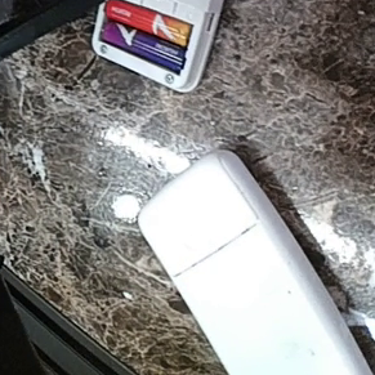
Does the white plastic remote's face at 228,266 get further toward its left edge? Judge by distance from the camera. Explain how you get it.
Normal (right, down, forward): (-0.43, 0.24, -0.87)
Result: yes
